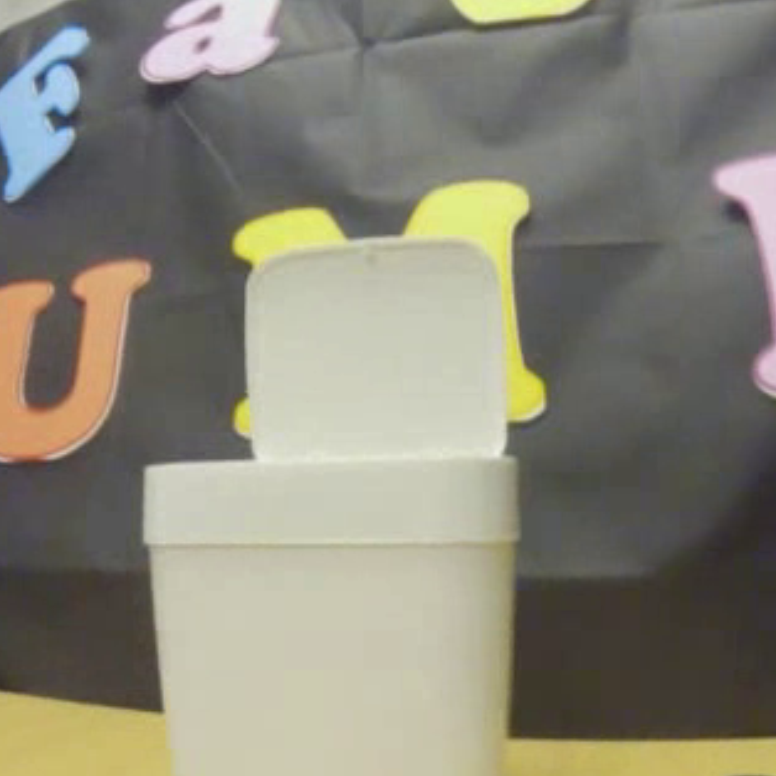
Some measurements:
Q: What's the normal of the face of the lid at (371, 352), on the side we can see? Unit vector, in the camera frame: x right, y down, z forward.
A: (-0.22, -0.10, -0.97)
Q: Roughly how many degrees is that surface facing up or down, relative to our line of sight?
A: up by 9°
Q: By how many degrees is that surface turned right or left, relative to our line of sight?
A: left by 14°
